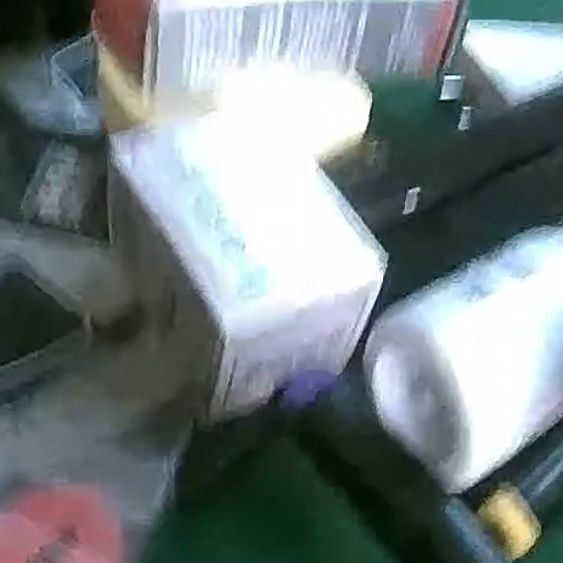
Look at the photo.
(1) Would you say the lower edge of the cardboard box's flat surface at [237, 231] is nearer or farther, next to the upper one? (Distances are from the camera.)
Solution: nearer
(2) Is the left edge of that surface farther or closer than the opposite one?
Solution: closer
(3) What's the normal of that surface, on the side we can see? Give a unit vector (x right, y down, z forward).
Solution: [0.19, -0.63, -0.75]
